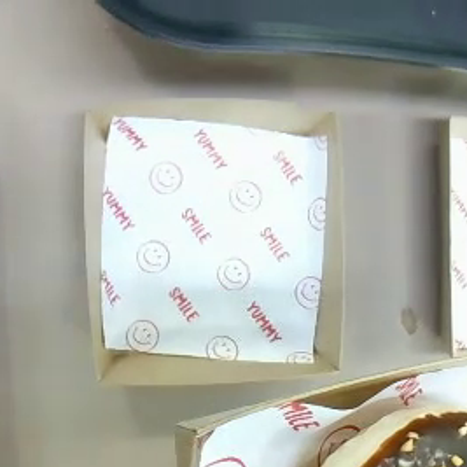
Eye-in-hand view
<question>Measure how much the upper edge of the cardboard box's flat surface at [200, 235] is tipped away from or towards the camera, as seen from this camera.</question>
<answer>away by 5°</answer>
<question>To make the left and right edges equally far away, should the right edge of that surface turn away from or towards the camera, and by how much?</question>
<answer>turn it towards the camera by 7°</answer>
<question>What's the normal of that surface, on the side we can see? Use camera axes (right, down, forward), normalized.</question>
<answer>(0.17, -0.09, -0.98)</answer>
